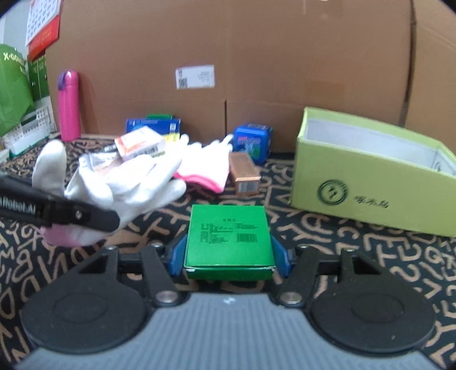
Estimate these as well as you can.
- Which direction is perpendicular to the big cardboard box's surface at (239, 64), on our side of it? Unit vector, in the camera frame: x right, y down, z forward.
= x=-0.29, y=0.52, z=-0.81
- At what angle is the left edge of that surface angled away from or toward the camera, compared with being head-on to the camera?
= 14° away from the camera.
